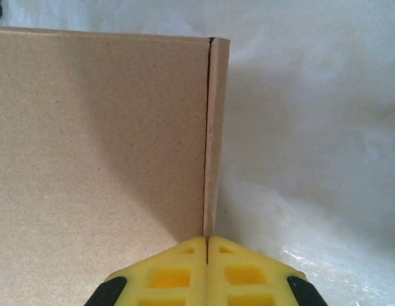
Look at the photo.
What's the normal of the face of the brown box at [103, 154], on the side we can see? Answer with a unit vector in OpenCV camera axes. [-0.03, 0.32, -0.95]
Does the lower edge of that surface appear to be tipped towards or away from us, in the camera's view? away
